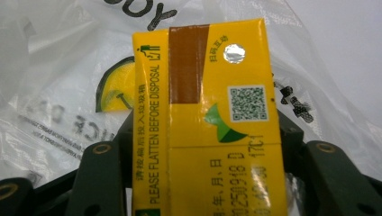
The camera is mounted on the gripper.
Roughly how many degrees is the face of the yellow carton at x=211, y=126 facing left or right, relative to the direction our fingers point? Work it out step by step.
Normal (right, down, forward): x=-0.09, y=-0.16, z=-0.98
Fingers: x=-0.01, y=-0.31, z=0.95
Result: 6° left
